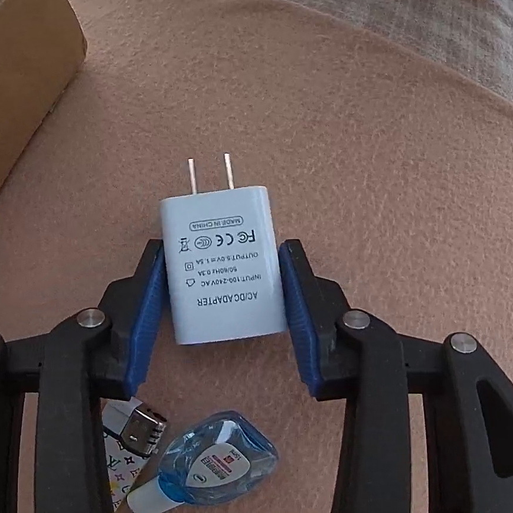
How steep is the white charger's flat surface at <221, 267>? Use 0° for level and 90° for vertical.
4 degrees
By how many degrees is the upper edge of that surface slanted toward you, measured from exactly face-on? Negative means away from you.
-3
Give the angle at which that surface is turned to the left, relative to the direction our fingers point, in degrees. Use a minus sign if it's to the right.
4
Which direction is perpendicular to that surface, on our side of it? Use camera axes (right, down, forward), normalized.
x=0.04, y=-0.08, z=-1.00
